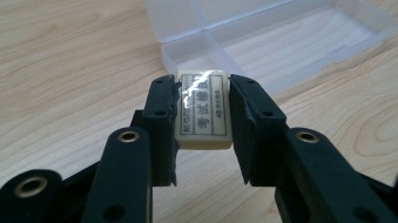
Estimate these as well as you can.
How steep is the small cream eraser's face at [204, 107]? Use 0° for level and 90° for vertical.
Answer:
7 deg
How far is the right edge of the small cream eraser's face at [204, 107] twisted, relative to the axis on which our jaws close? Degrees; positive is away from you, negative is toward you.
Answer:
-1
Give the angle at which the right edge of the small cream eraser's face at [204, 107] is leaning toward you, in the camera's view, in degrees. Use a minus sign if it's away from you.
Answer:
-5
